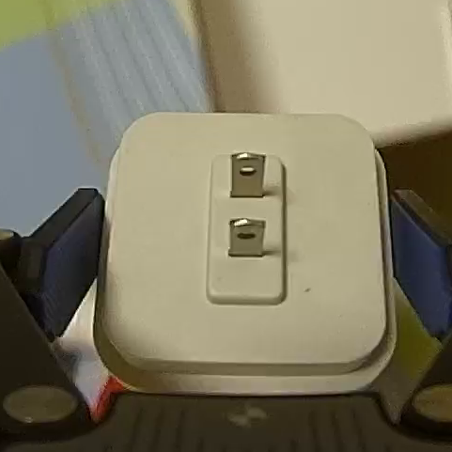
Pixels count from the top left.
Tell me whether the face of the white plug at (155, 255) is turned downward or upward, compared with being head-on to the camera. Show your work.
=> Normal (right, down, forward): (-0.01, -0.40, -0.92)
Result: up
